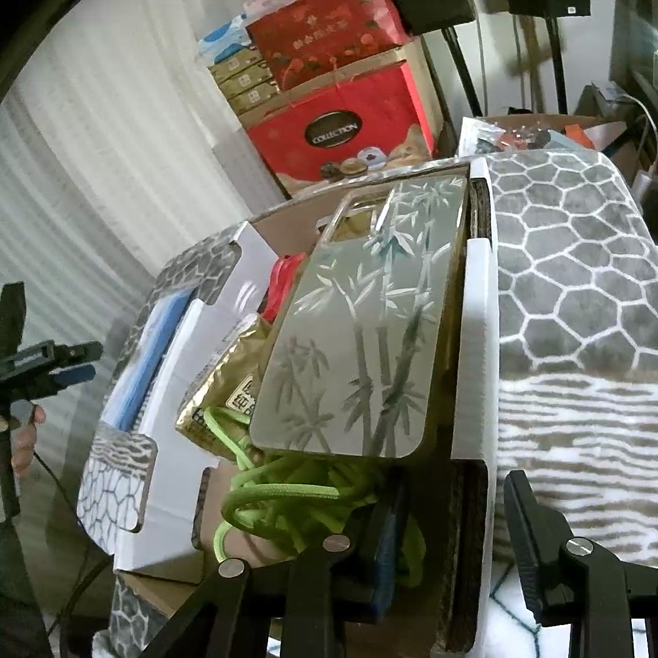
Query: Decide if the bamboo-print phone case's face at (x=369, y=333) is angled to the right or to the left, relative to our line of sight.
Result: to the left
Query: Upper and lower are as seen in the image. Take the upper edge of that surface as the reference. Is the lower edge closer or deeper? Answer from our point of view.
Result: closer
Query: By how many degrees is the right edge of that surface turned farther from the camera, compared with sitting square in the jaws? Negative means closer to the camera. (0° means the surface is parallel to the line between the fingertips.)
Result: -11
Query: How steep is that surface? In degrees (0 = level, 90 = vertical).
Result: 2°
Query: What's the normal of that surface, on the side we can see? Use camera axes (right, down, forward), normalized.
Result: (-0.46, -0.59, -0.66)
